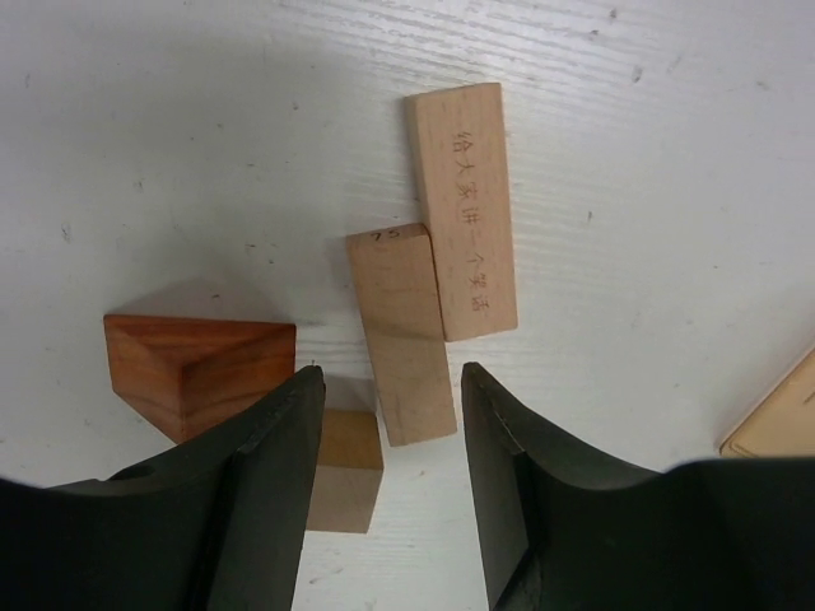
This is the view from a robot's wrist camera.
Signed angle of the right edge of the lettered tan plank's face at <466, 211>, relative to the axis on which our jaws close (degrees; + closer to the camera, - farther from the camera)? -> -4
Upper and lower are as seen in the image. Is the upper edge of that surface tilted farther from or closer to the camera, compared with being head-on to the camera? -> Closer.
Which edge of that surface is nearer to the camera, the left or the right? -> Left.
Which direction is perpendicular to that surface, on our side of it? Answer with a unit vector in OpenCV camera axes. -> x=0.07, y=0.43, z=-0.90
